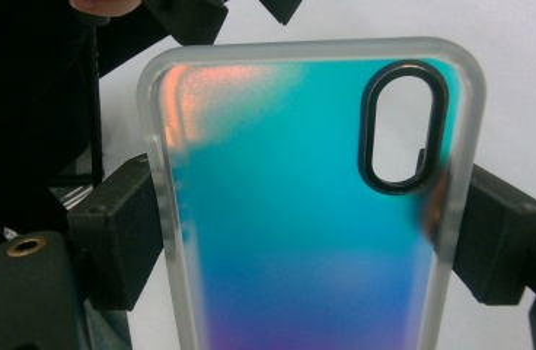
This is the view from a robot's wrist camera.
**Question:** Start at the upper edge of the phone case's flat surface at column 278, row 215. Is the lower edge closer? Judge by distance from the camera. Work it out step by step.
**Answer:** Normal (right, down, forward): [-0.10, 0.40, -0.91]
Result: no

